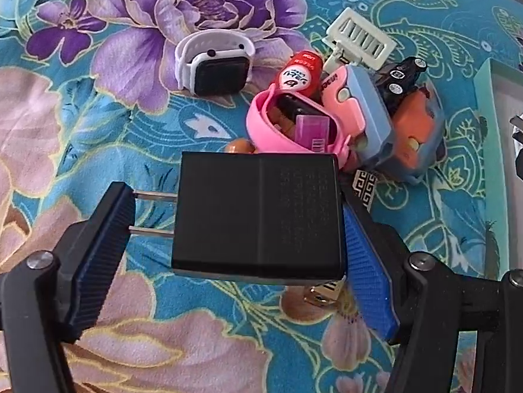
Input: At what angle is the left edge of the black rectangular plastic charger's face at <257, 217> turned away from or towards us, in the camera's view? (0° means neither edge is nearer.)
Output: towards us by 4 degrees
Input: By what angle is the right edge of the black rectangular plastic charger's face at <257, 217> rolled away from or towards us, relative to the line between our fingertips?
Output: towards us by 1 degree
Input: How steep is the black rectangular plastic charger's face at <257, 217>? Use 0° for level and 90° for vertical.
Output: 7 degrees
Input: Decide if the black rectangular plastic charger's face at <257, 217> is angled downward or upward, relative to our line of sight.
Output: upward
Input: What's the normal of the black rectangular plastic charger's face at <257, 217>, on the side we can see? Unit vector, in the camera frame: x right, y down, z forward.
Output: (0.08, -0.29, -0.95)
